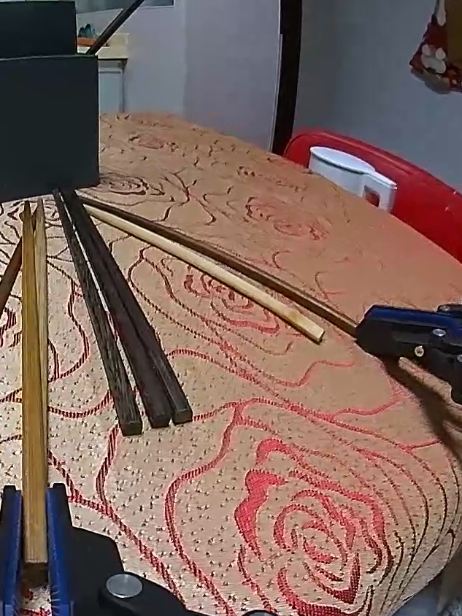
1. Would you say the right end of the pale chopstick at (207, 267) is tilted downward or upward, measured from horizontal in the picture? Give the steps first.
Ends: right (324, 336); left (84, 207)
Result: downward
